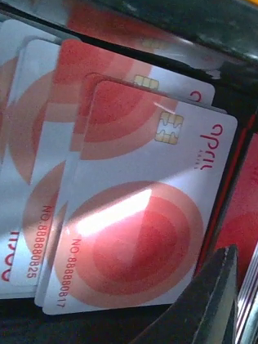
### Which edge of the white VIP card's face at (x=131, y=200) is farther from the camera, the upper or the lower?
the lower edge

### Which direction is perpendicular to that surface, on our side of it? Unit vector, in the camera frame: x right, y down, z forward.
(0.07, 0.28, -0.96)

